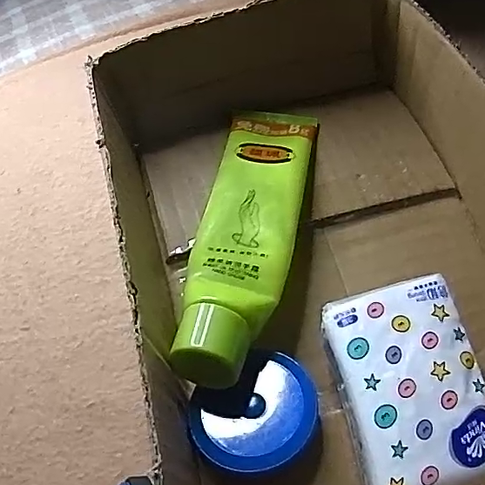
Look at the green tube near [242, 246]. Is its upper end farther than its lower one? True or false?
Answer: true
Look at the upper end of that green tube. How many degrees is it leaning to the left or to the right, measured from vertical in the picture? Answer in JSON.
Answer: {"direction": "right", "degrees": 16}
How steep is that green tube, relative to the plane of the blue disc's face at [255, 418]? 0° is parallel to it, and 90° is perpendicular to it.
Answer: 9°
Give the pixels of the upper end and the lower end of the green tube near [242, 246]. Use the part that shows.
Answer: [276, 106] and [197, 384]
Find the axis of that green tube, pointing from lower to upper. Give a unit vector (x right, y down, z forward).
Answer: (0.22, -0.69, 0.70)
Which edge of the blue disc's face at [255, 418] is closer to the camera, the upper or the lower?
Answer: lower
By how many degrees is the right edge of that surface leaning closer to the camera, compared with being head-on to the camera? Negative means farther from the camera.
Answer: 3
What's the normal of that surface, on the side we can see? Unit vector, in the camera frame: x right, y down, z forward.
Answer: (-0.10, -0.60, -0.79)
